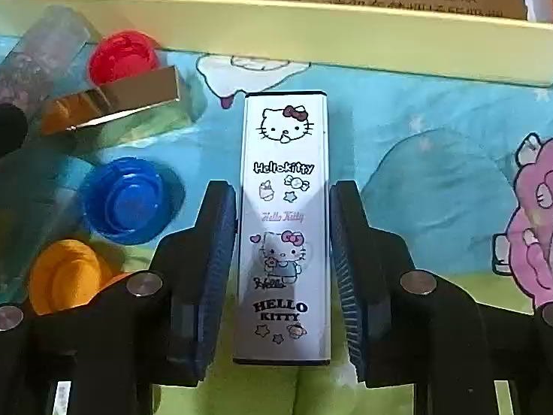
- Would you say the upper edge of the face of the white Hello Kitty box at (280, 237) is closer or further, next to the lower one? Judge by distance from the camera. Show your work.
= Normal (right, down, forward): x=-0.15, y=-0.34, z=-0.93
Result: Further
